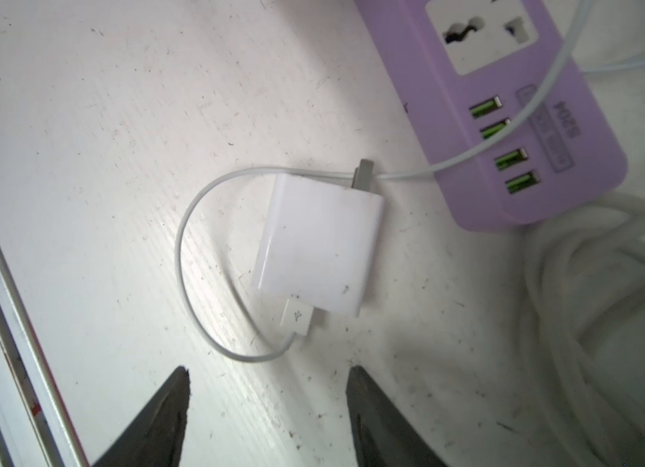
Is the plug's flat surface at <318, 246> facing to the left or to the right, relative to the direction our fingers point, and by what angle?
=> left by 7 deg
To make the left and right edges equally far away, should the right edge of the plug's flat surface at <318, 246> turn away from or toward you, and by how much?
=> turn it toward me by 5 deg
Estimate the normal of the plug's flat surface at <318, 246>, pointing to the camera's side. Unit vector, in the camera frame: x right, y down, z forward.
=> (0.10, -0.02, -1.00)
